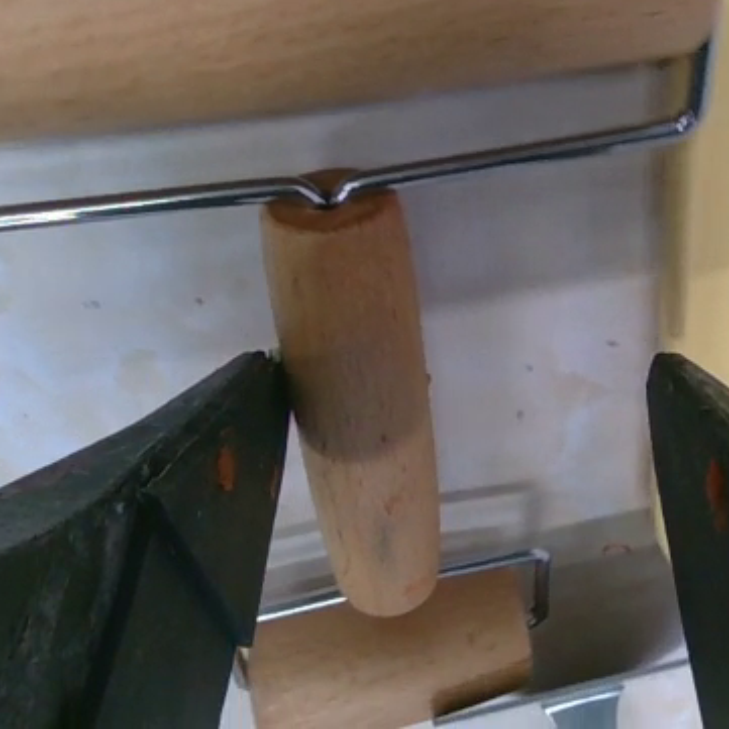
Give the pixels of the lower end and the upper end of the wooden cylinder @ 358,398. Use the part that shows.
394,614 and 325,195
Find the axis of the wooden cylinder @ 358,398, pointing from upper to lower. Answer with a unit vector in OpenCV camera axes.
x=0.13, y=0.82, z=0.56
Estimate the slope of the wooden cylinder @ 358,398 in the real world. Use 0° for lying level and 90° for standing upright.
7 deg
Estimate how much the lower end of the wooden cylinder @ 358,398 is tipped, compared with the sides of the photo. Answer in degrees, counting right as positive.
9
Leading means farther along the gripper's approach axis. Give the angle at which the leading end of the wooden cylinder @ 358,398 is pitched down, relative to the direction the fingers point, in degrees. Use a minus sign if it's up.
-68
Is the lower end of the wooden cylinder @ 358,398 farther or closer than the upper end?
farther
